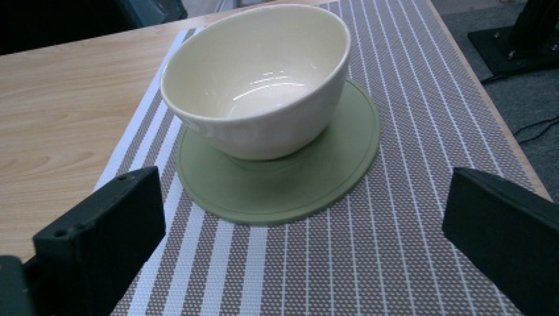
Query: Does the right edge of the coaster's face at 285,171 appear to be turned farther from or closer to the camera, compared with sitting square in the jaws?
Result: Closer to the camera.
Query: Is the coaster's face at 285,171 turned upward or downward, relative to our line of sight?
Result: Upward.
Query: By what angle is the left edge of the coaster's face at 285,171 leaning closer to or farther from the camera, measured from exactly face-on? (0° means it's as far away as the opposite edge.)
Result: Farther from the camera by 13°.
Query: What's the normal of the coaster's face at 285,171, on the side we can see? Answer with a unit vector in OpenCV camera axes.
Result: (-0.21, -0.61, -0.77)
